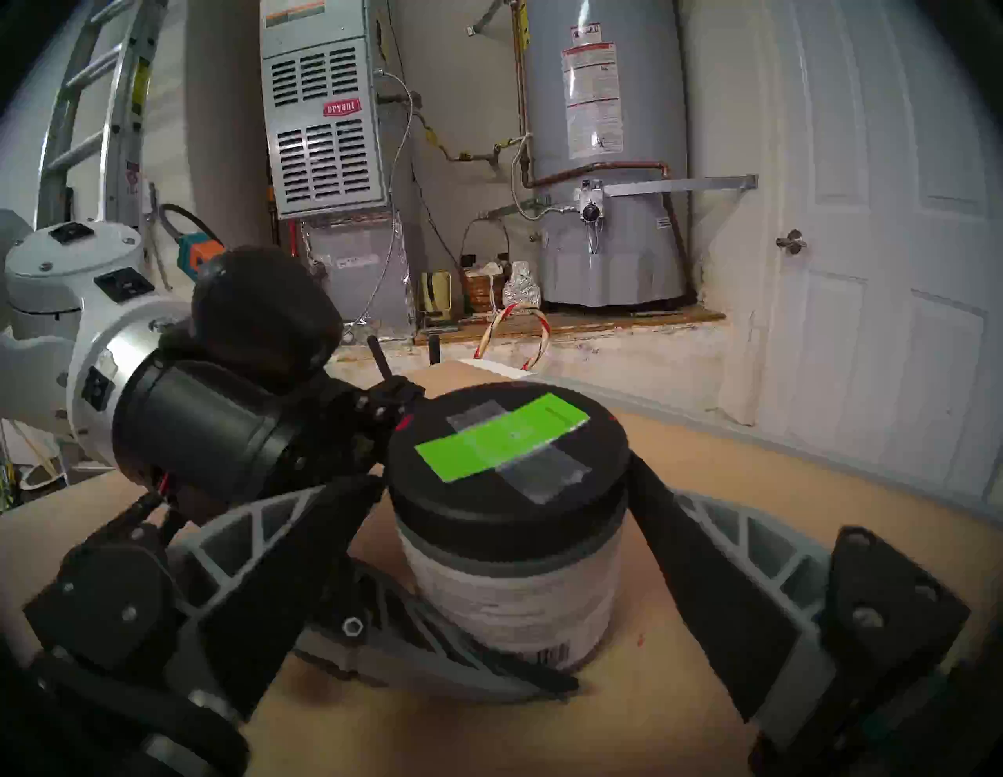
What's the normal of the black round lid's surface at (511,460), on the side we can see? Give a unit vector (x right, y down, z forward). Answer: [-0.06, -0.86, -0.51]
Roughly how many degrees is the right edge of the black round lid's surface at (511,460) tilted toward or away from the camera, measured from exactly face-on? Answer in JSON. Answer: {"direction": "toward", "degrees": 4}
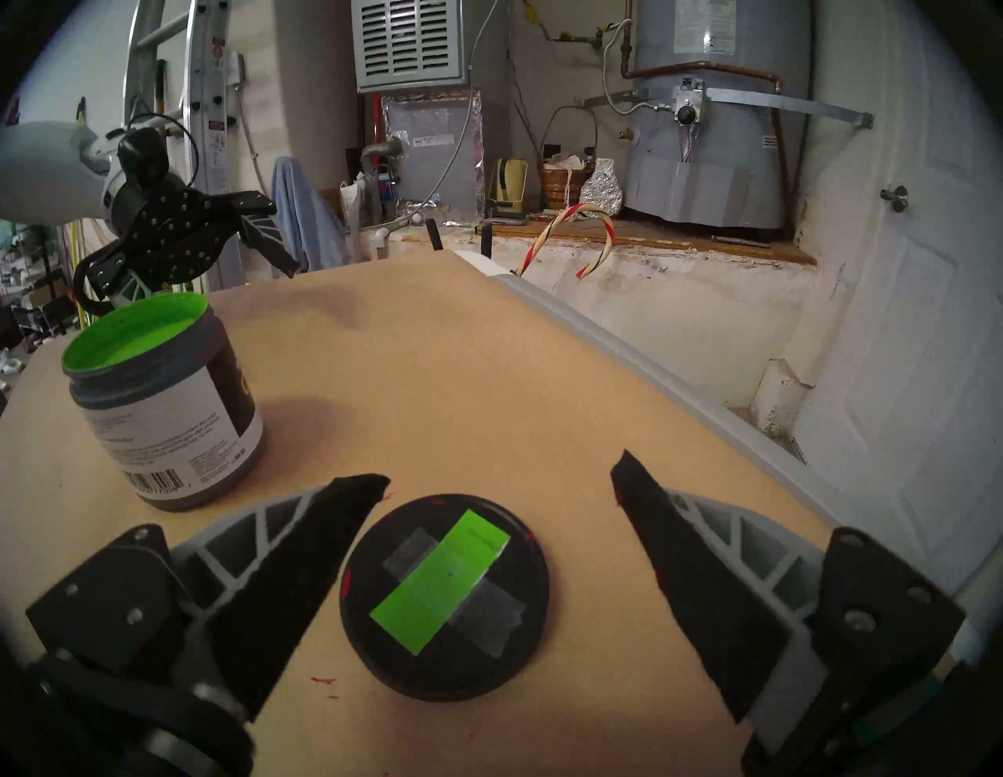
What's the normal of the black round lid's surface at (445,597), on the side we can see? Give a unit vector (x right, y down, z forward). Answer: [0.00, -0.78, -0.63]
